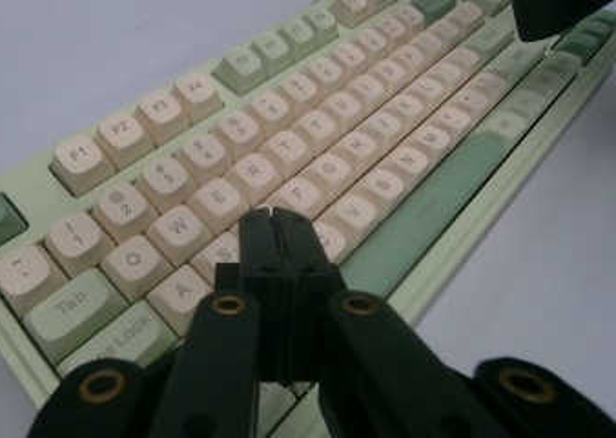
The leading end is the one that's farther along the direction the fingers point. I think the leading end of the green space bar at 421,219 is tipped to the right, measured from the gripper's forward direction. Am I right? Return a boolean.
True

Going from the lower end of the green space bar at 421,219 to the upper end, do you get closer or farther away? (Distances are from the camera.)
Farther away

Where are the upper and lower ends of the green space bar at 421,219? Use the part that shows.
498,136 and 353,291

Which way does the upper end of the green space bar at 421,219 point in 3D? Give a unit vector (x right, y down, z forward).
x=0.63, y=-0.56, z=0.54

